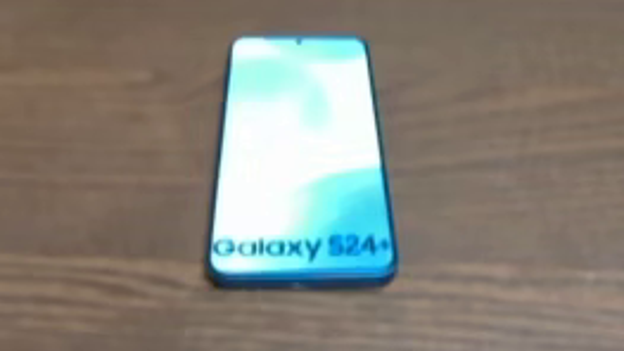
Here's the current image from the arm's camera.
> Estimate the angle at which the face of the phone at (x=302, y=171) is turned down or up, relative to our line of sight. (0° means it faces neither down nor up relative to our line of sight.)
44° up
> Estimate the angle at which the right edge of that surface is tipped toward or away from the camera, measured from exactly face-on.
0°
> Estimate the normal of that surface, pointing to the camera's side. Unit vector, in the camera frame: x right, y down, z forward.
[0.01, -0.70, -0.72]
